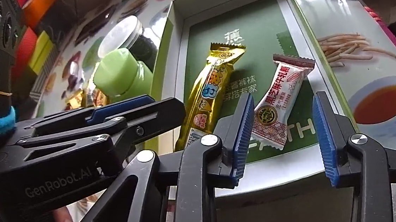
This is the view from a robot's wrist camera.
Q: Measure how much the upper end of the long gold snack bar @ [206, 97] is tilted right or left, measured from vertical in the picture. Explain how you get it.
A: Ends: upper [231, 40]; lower [185, 155]
Result: 22 degrees right
